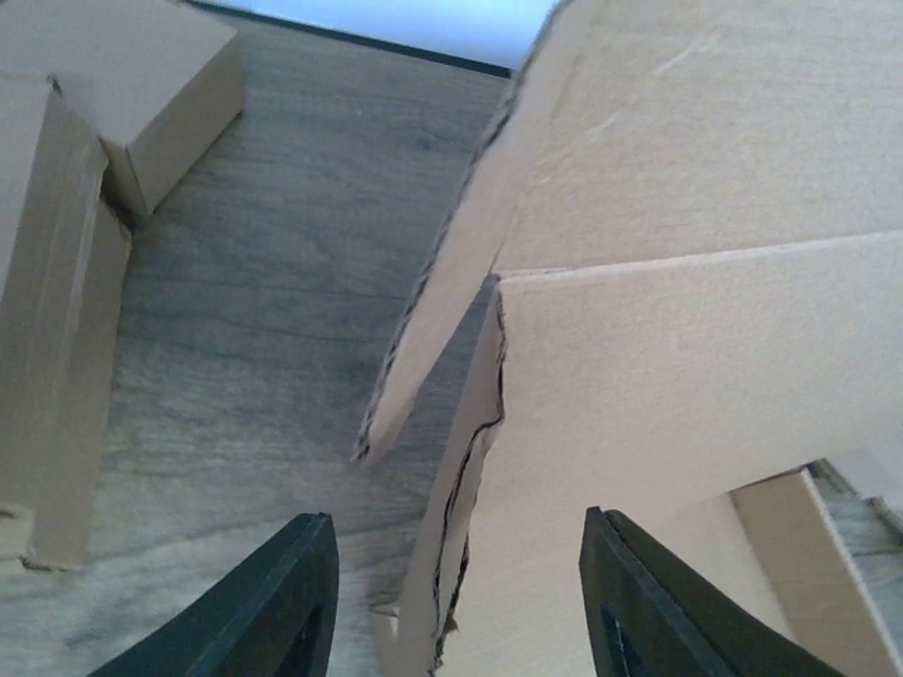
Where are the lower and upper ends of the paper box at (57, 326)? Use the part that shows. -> (51, 568) and (62, 83)
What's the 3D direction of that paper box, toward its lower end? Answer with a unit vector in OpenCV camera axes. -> (0.04, 0.99, -0.09)
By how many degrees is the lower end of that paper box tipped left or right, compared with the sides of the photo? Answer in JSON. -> {"direction": "left", "degrees": 1}
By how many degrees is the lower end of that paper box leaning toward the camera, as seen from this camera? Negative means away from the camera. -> 7
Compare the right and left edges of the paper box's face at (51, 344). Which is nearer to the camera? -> Left.
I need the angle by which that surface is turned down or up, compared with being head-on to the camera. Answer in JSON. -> {"direction": "up", "degrees": 2}
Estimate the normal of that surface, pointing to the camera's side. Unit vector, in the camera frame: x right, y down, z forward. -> (0.98, -0.01, 0.20)
